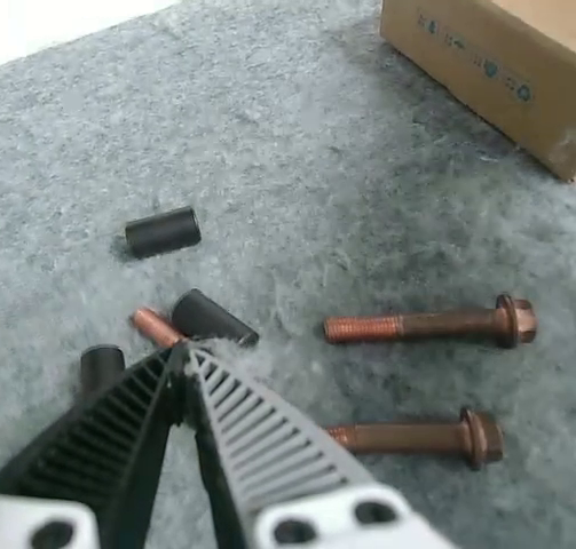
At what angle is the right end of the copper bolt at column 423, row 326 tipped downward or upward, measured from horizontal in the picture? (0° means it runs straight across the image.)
Up by 3 degrees.
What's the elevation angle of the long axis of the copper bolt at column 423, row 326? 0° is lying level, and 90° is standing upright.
4 degrees.
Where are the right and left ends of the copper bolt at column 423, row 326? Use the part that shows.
column 536, row 320 and column 324, row 331
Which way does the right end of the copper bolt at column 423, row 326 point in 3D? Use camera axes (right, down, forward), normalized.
[0.99, -0.08, -0.08]
